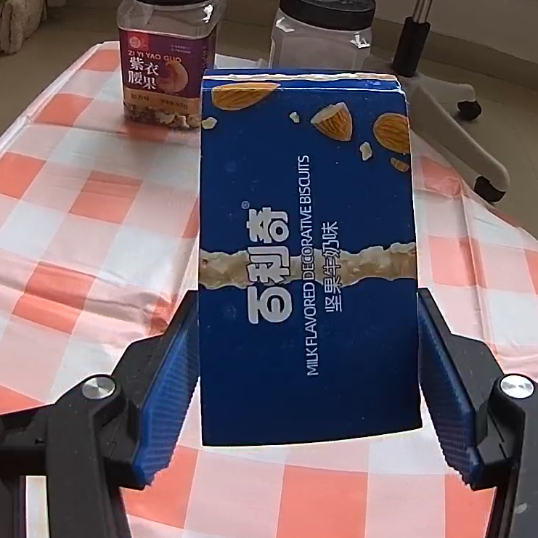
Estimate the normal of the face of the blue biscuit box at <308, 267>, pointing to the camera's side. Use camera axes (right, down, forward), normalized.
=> (0.01, -0.03, -1.00)
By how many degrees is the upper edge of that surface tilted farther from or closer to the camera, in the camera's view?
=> 2° farther
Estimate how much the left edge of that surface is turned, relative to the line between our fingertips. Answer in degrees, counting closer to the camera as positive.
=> 5
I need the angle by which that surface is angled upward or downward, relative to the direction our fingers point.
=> 27° up
